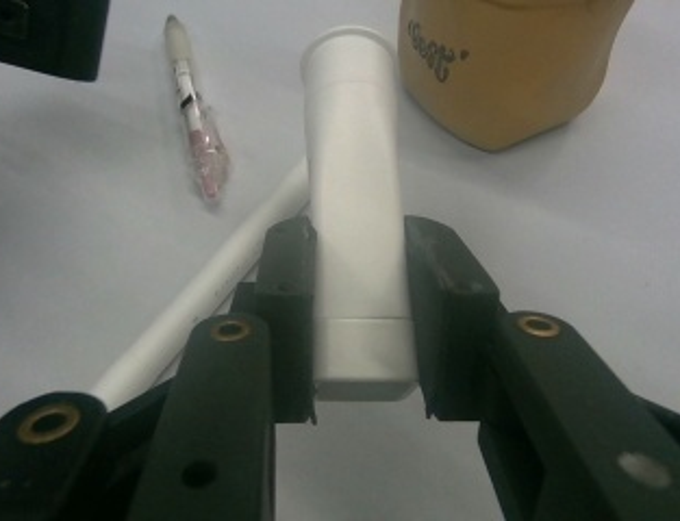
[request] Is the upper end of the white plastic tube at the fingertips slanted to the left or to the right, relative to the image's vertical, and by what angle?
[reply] 3° left.
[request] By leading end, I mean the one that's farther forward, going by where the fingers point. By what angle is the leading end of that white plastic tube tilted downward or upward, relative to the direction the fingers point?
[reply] 48° up.
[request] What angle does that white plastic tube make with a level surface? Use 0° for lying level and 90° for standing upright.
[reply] 11°.
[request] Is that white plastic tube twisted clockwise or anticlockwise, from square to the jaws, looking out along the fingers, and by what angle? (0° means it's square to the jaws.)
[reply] 1° anticlockwise.
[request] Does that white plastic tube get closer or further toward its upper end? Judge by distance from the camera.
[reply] Further.
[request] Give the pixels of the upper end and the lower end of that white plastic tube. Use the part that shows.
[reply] (346,28) and (363,399)
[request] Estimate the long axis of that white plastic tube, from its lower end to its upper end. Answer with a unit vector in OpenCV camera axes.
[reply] [-0.03, -0.91, 0.41]
